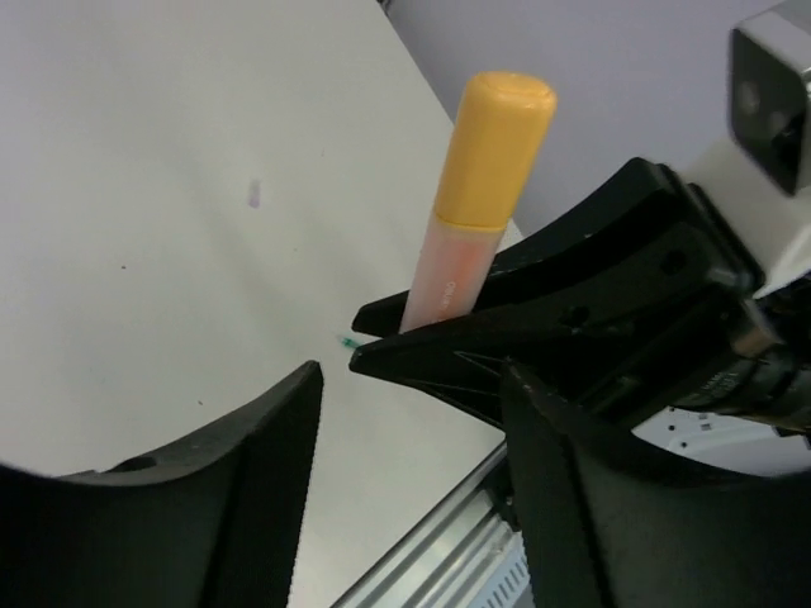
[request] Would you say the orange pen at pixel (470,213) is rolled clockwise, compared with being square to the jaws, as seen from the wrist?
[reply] yes
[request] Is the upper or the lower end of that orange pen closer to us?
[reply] upper
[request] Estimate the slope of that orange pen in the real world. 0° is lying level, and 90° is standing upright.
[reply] 63°
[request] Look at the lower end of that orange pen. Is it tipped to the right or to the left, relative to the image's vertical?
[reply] left
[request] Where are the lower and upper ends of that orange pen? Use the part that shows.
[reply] (427,340) and (517,72)
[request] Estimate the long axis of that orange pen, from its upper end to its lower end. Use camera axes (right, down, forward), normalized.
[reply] x=-0.17, y=0.65, z=0.74
